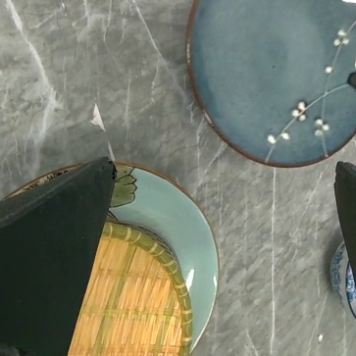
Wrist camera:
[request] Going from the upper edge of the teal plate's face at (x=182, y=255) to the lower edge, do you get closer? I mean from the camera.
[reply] No
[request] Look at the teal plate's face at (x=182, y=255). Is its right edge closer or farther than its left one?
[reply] Farther
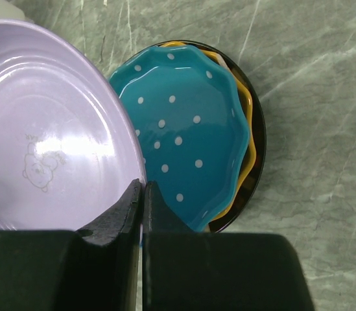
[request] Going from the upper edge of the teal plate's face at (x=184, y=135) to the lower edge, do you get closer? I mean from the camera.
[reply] Yes
